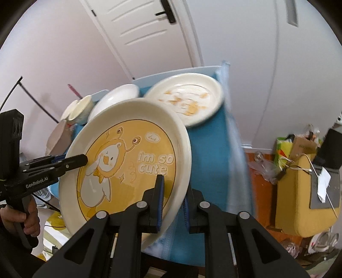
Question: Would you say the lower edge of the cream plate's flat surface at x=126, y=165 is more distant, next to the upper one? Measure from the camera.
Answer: No

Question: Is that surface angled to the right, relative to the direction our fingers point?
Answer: No

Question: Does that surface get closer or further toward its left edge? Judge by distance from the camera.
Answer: Further

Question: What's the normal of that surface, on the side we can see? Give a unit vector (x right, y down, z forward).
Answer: x=-0.26, y=-0.47, z=-0.84

